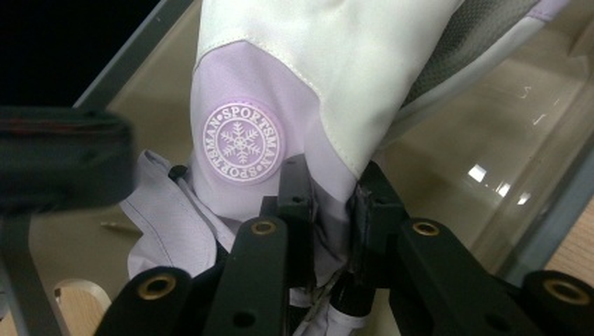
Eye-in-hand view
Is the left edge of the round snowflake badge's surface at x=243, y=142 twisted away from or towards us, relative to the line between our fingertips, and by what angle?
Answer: 5° away
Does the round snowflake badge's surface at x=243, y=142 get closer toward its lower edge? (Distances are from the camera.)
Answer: no
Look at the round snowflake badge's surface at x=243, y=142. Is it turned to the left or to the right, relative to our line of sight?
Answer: left
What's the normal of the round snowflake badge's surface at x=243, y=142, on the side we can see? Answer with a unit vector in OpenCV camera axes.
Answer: (-0.09, 0.22, -0.97)
